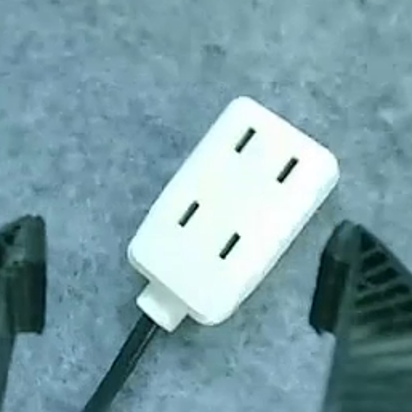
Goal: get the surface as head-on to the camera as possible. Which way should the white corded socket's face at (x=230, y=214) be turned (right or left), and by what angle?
Turn it right by 8°.

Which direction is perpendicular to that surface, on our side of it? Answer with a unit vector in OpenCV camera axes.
x=-0.16, y=-0.04, z=-0.99

